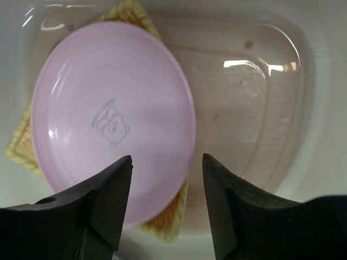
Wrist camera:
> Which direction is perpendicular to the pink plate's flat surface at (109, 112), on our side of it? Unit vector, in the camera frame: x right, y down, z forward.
[-0.26, 0.17, -0.95]
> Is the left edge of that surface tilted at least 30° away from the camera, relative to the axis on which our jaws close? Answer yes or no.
No
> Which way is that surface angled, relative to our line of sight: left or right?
Left
